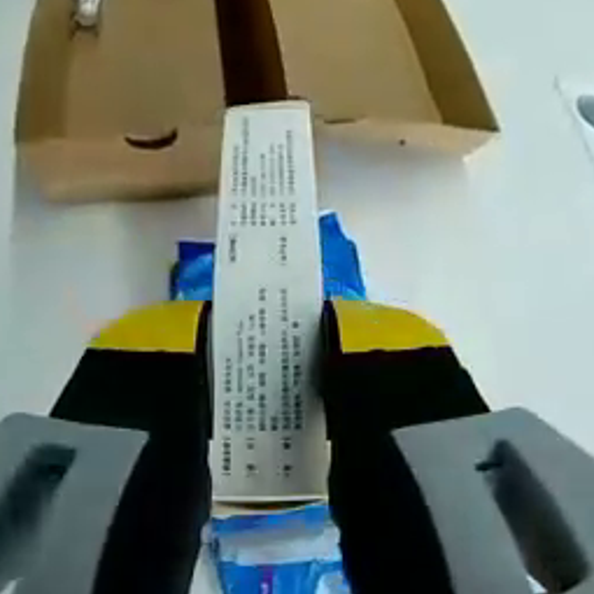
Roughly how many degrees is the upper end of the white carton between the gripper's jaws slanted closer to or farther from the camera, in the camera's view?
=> farther from the camera by 21°
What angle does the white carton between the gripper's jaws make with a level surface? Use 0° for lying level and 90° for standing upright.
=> 7°
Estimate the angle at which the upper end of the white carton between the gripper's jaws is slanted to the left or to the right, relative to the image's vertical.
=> 0°
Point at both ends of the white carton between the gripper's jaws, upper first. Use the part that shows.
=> (x=265, y=103) and (x=265, y=502)
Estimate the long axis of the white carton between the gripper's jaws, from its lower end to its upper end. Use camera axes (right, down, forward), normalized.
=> x=-0.03, y=-0.95, z=0.31
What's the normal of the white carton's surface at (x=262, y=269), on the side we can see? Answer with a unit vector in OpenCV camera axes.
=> x=0.01, y=-0.33, z=-0.94
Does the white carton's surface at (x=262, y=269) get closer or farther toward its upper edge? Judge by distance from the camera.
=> farther
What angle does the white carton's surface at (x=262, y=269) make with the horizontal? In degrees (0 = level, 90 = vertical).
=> 10°
